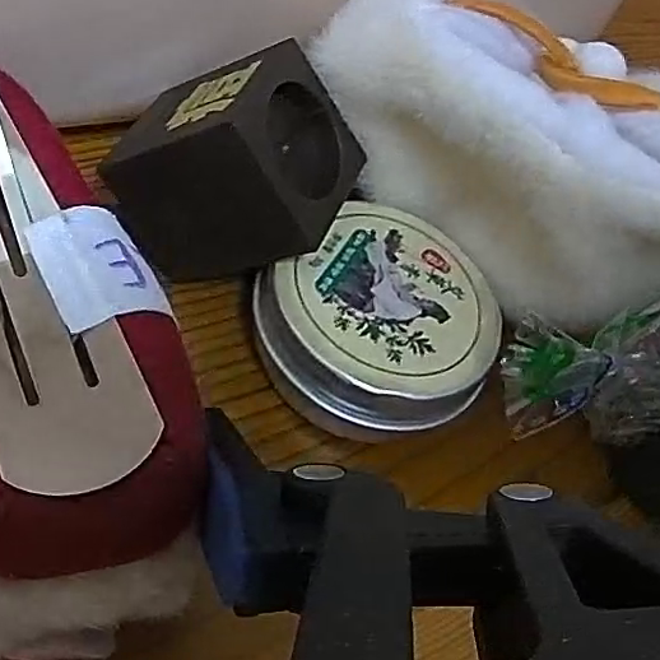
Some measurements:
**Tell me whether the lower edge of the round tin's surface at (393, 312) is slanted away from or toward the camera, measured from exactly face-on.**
toward

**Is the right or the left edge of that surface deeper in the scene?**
right

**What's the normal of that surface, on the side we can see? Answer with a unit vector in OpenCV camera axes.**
[0.31, -0.55, -0.78]

